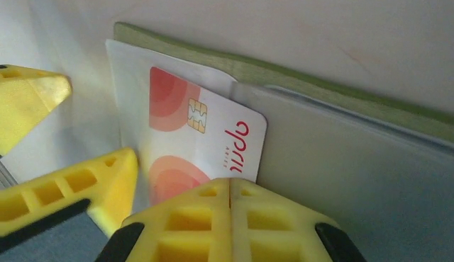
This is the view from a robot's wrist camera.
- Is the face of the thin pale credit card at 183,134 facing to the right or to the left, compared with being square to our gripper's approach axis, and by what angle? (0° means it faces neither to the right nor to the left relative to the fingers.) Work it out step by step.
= Normal (right, down, forward): (-0.65, 0.25, -0.72)
Fingers: (0.01, -0.57, 0.82)
Result: To the left by 41 deg.
